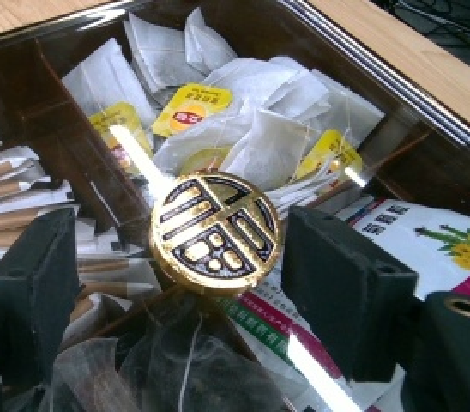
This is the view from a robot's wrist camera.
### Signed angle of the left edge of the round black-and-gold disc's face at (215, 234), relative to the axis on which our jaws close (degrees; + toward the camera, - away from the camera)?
1

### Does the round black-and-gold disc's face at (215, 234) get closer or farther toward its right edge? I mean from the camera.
farther

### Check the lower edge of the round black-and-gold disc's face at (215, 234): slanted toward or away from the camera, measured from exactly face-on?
toward

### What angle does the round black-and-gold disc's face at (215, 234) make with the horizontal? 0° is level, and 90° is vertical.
5 degrees

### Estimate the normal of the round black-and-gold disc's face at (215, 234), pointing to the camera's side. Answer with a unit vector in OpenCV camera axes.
x=0.22, y=-0.49, z=-0.84

